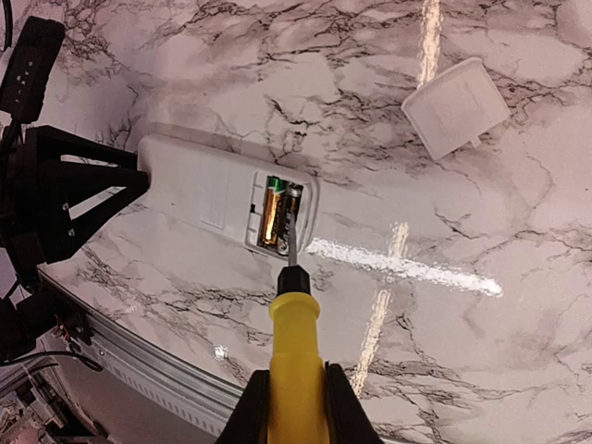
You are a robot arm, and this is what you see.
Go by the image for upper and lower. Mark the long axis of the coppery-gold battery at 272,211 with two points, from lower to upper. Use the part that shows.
267,245 and 278,177
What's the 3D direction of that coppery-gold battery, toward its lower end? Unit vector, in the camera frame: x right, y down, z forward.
x=-0.18, y=0.89, z=0.42
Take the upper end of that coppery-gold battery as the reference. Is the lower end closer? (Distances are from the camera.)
no
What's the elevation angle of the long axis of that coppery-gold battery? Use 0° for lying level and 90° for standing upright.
1 degree
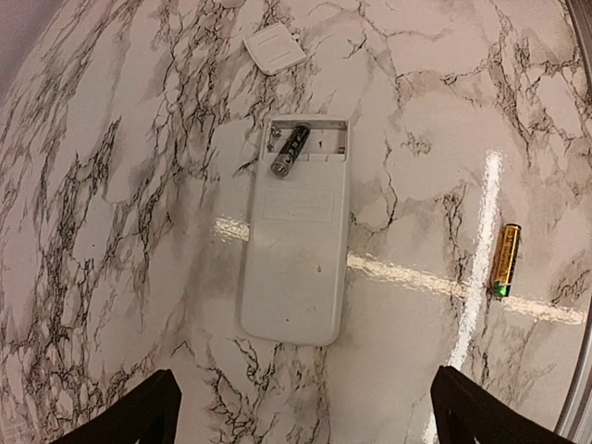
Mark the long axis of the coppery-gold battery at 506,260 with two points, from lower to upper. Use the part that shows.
499,297 and 512,223
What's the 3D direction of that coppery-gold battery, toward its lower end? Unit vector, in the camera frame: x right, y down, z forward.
x=-0.31, y=0.93, z=-0.18
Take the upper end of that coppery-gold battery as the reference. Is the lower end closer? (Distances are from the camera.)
yes
